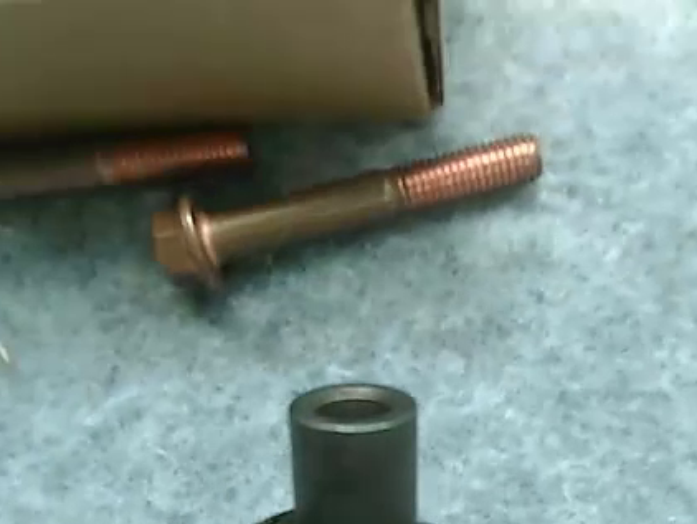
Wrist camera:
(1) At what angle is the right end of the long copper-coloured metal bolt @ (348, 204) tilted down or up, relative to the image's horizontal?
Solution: 15° up
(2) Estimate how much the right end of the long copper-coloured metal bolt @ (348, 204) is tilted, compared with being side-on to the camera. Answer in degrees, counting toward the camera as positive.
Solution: 1
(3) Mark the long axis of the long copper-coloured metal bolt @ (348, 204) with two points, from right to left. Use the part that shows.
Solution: (539, 151) and (156, 257)
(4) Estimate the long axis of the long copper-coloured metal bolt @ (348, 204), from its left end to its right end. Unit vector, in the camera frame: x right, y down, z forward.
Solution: x=0.96, y=-0.27, z=-0.04
